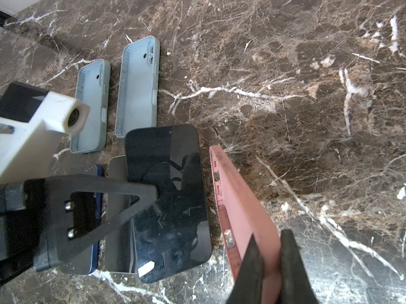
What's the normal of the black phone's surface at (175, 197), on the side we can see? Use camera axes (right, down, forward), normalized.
x=-0.04, y=-0.06, z=-1.00
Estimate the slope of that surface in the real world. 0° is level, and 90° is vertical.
35°
